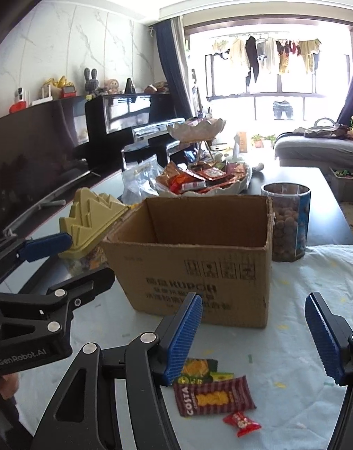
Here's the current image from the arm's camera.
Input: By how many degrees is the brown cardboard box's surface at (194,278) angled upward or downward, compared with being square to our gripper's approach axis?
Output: 20° downward
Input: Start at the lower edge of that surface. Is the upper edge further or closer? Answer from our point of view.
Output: closer
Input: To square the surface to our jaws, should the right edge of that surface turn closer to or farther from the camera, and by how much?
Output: turn it 6° farther from the camera
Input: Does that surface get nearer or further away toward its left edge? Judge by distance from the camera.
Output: further away
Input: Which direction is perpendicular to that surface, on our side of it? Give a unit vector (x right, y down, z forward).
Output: (-0.40, 0.51, -0.76)
